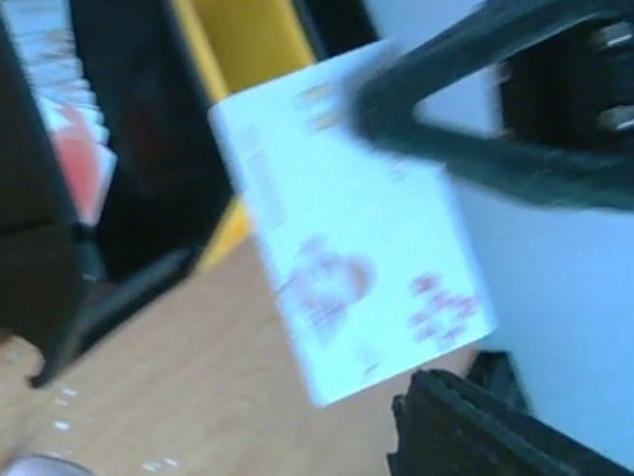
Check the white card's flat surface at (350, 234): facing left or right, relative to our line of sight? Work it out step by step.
Normal (right, down, forward): (0.33, -0.07, -0.94)
Result: right
